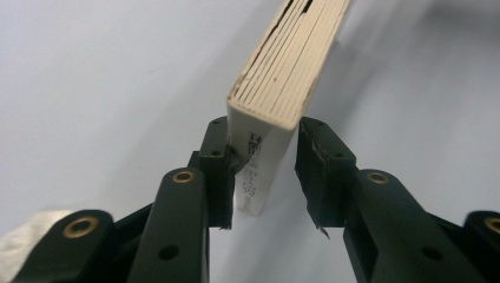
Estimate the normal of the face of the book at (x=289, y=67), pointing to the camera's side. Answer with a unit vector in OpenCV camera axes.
(0.09, -0.40, -0.91)
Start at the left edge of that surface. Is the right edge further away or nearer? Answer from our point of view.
further away
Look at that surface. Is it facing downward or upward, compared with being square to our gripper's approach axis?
up
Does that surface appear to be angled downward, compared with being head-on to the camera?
no
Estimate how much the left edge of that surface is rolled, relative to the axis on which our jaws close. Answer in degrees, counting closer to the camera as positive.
5
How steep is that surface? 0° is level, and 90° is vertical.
4 degrees
